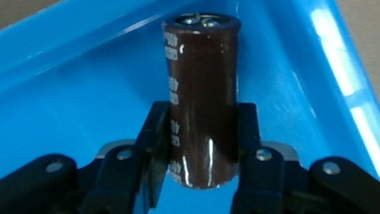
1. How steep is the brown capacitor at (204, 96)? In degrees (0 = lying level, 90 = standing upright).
0 degrees
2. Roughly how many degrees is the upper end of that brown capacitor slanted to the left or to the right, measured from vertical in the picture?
left by 1 degree
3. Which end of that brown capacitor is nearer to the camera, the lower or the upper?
upper
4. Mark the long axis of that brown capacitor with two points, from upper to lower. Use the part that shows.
(203, 13) and (205, 188)
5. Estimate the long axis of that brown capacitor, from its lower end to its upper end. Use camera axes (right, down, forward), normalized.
(-0.03, -0.90, -0.43)
